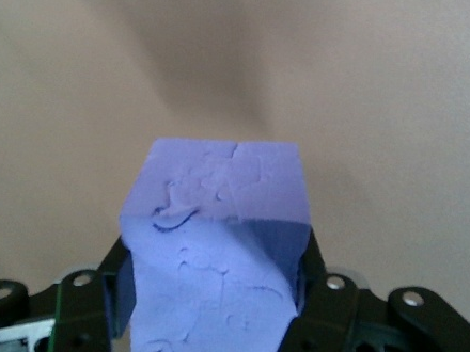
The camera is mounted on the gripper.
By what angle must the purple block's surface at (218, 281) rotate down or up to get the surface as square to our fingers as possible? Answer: Turn it 13 degrees up
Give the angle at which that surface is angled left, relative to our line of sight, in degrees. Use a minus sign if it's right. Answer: 9
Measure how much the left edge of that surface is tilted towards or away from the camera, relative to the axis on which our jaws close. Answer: 4 degrees away
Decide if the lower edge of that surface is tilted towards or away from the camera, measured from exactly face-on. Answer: Away
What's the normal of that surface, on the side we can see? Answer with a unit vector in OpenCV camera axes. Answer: (-0.09, 0.47, -0.88)
